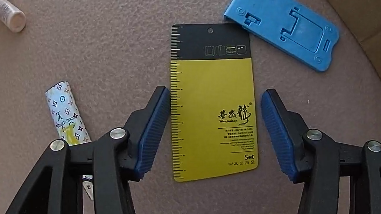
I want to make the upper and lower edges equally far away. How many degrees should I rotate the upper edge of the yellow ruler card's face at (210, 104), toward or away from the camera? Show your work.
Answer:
Normal (right, down, forward): x=-0.11, y=-0.03, z=-0.99
Result: turn it 3 degrees toward the camera
